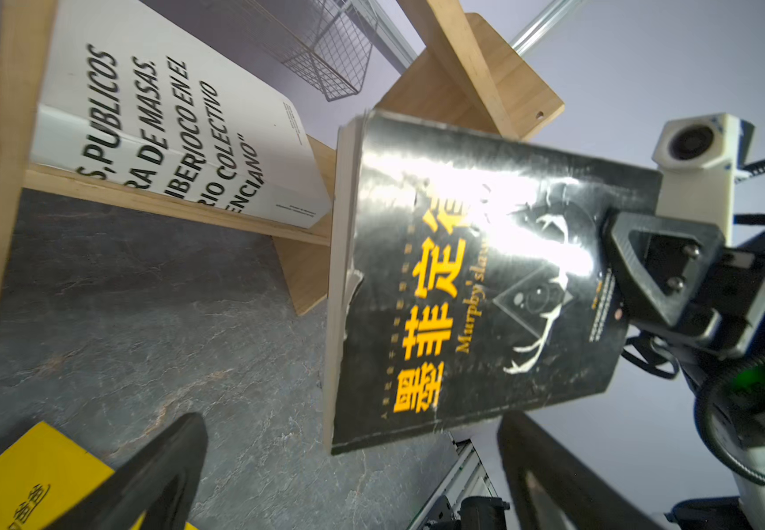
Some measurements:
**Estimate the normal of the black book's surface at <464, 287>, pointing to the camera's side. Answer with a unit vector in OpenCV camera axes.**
x=0.46, y=0.23, z=-0.86

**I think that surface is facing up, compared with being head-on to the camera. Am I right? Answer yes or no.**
No

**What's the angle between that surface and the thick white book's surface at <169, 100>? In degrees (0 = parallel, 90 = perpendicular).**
52 degrees

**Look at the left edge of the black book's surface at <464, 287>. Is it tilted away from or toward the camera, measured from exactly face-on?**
Toward

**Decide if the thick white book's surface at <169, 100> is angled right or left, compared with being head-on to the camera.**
Right

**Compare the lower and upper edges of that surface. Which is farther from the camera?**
Upper

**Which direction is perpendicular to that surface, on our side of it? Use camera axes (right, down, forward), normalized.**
x=0.75, y=-0.49, z=-0.44

